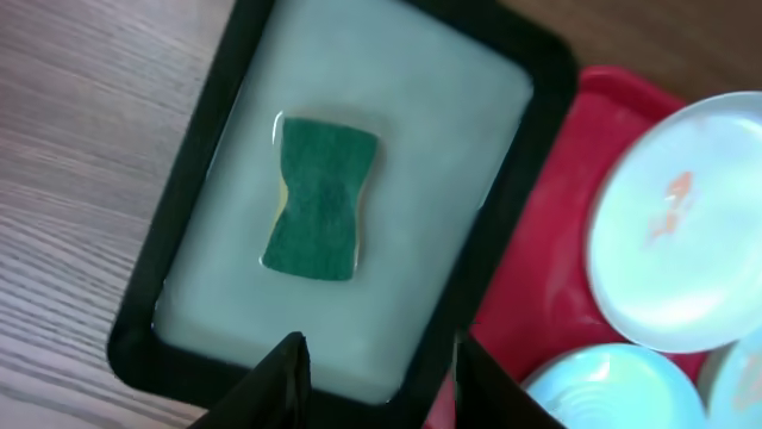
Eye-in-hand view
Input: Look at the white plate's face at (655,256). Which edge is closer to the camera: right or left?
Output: The left edge
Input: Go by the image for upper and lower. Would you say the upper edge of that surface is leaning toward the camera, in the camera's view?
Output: Yep
